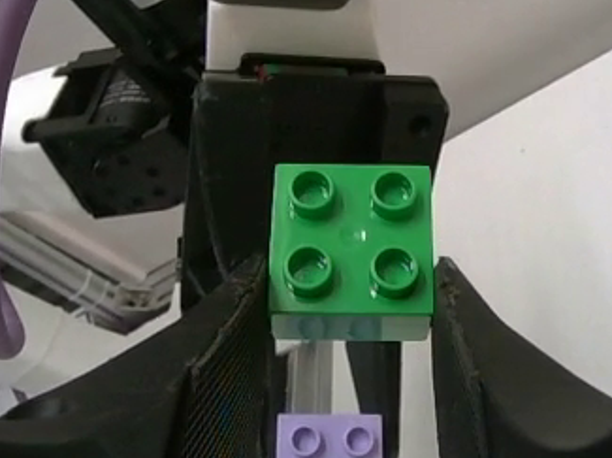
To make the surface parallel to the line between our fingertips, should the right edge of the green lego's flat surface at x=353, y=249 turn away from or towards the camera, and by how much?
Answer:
Turn it 1 degree towards the camera.
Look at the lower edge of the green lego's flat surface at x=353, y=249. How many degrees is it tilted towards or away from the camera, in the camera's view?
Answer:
17 degrees towards the camera.
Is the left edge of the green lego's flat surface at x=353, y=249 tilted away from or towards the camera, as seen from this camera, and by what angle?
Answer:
1 degree away from the camera.
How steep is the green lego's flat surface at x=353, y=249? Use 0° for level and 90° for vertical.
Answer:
43 degrees.
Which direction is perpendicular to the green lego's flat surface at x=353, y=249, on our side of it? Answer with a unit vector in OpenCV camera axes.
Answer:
(-0.08, -0.31, -0.95)
